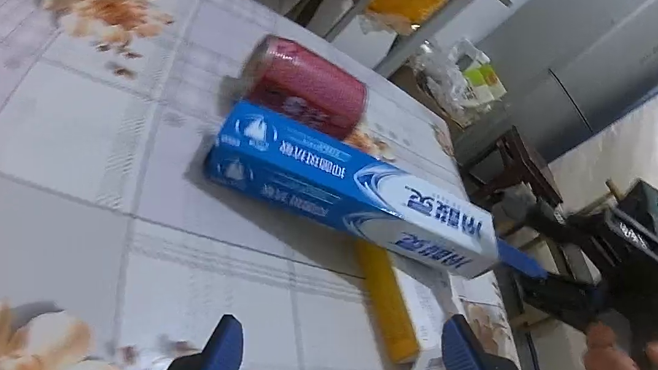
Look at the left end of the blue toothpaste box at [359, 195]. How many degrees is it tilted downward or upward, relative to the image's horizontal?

24 deg up.

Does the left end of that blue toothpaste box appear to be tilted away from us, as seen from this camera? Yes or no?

No.

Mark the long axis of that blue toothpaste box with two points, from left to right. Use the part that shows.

[217, 134] and [499, 260]

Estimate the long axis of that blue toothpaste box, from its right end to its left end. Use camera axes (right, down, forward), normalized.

(-0.89, -0.39, -0.24)

